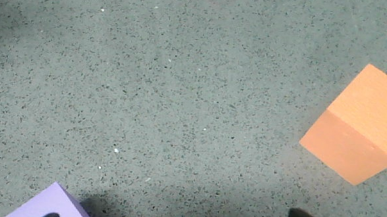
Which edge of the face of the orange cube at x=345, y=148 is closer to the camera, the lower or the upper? The upper edge.
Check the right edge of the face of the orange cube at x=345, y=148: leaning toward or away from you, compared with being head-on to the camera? Toward me.
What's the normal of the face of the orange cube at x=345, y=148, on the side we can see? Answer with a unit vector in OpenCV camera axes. [-0.68, 0.61, -0.40]
